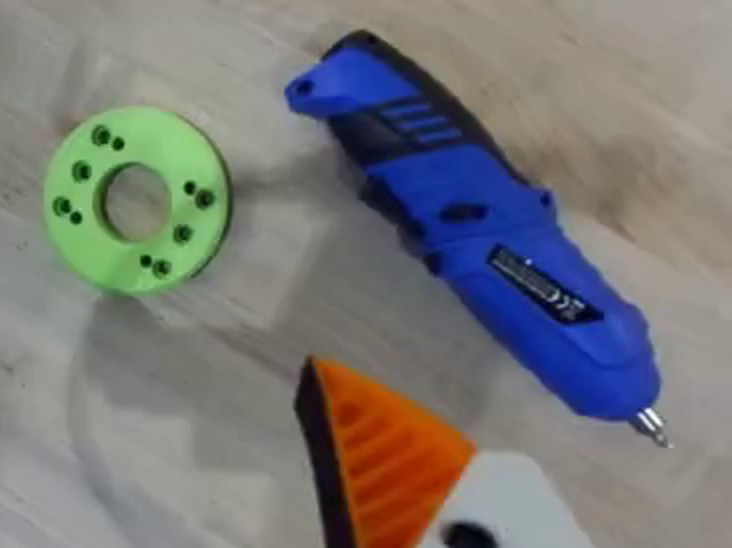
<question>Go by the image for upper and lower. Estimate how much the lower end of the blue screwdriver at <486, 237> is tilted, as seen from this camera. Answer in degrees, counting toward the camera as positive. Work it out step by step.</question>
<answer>Ends: lower <664, 448>; upper <328, 49>
Axis, upper to lower (right, down, forward): (0.62, 0.78, 0.12)
Result: -11</answer>
